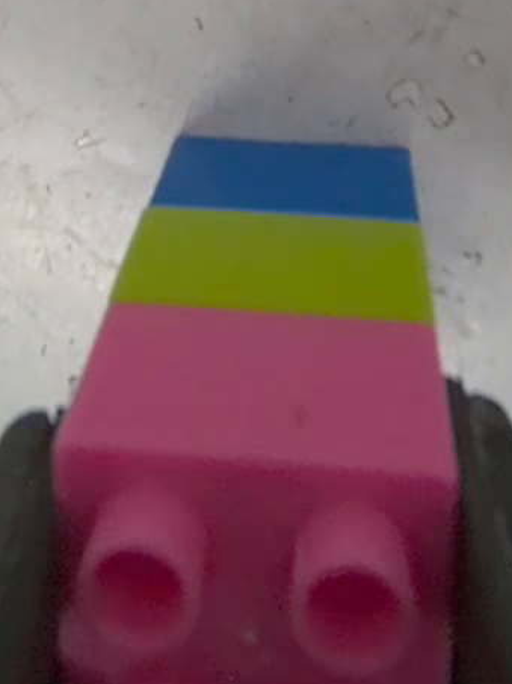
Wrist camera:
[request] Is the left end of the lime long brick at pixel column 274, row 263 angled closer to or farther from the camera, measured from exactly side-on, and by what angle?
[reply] farther by 3°
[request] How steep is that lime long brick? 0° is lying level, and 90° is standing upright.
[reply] 0°
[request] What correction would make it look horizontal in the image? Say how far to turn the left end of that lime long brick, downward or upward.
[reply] turn it down by 5°
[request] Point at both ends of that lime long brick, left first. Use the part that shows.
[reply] column 118, row 250 and column 433, row 277
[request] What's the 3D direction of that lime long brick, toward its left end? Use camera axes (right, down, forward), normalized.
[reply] (-1.00, -0.08, 0.06)
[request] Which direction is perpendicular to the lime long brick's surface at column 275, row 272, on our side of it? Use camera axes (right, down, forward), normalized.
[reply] (0.03, -0.83, -0.56)
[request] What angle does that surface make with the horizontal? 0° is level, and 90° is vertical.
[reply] 88°
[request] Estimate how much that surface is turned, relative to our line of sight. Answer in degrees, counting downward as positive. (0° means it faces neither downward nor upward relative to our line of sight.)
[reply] -59
